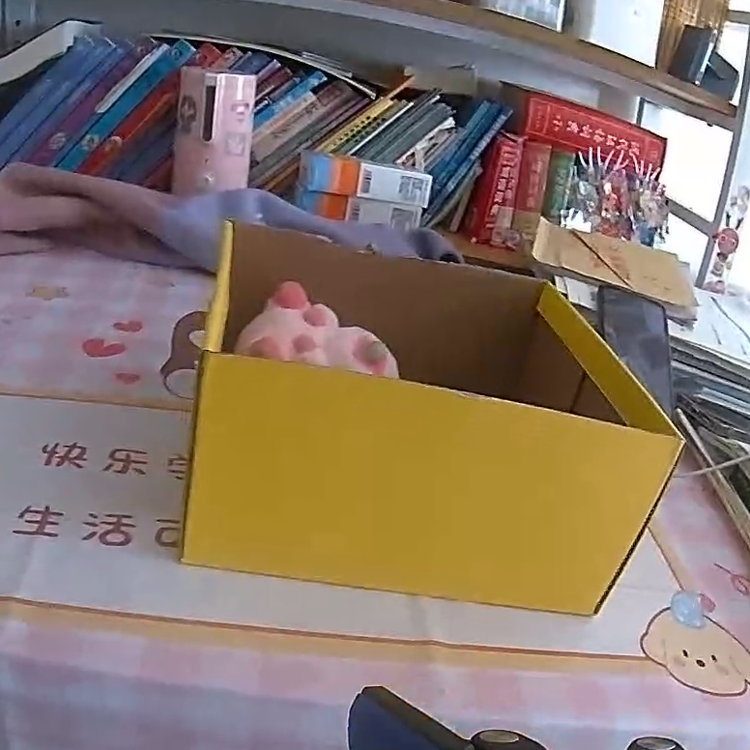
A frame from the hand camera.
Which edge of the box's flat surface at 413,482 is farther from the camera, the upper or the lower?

Lower.

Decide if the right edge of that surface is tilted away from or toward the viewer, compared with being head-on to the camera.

Away.

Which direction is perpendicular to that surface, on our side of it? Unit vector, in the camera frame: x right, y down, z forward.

(0.13, 0.46, -0.88)

